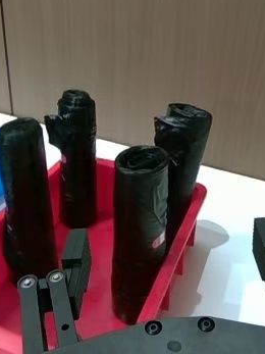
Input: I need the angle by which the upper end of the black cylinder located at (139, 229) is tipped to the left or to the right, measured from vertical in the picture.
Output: to the right by 6 deg
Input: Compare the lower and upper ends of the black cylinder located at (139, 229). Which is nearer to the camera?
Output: the upper end
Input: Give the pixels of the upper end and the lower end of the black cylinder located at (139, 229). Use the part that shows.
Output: (148, 146) and (129, 323)
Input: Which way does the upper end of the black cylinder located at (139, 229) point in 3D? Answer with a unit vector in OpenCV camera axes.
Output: x=0.07, y=-0.83, z=-0.55
